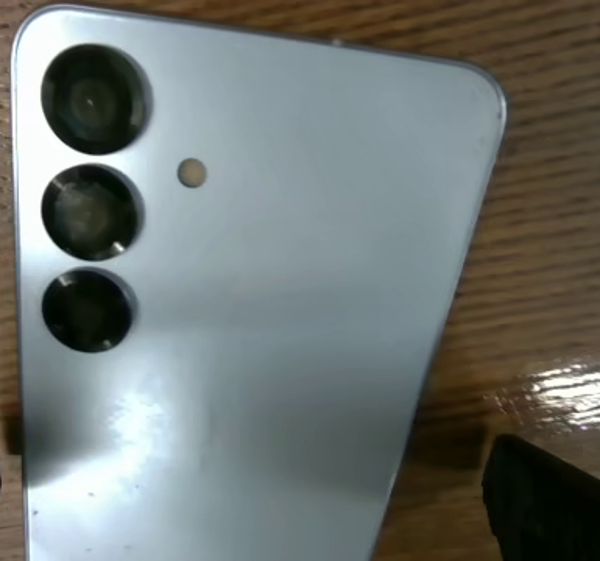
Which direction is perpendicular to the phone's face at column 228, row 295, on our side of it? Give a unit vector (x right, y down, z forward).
x=0.10, y=0.35, z=-0.93
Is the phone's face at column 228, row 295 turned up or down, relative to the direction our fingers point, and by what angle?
up by 5 degrees
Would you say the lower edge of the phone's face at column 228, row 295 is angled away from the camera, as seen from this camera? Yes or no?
yes
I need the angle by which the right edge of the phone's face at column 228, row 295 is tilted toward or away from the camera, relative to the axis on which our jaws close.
away by 1 degree
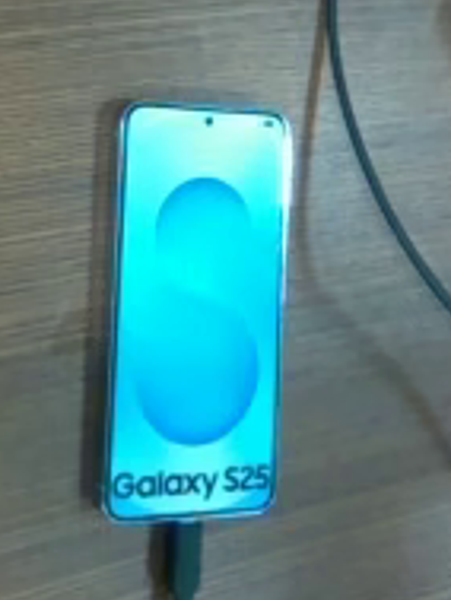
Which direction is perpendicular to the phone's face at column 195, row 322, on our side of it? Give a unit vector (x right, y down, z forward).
x=0.54, y=0.13, z=-0.83
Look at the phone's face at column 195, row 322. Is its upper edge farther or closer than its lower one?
closer
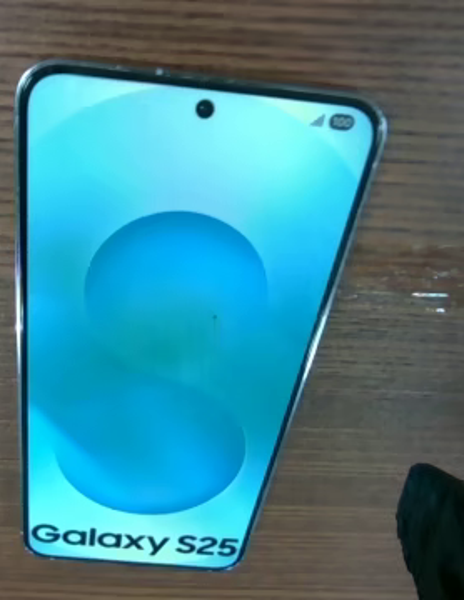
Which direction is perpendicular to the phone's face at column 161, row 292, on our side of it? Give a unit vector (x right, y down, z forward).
x=0.12, y=0.49, z=-0.86
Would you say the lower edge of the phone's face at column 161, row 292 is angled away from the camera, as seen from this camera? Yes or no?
yes
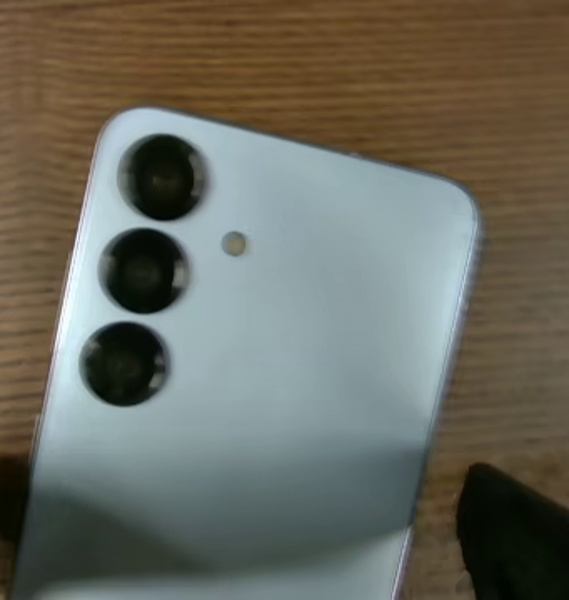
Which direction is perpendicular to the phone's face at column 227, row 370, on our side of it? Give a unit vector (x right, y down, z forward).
x=0.18, y=0.02, z=-0.98
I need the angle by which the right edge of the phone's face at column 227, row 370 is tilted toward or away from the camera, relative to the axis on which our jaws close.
away by 5 degrees
